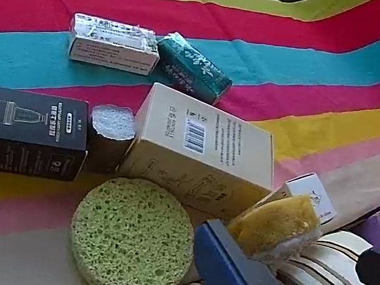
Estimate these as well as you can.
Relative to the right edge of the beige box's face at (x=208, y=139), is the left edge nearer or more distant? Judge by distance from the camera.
Nearer
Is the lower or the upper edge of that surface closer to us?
The lower edge
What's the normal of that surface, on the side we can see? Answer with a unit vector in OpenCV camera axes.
[0.46, -0.54, -0.71]
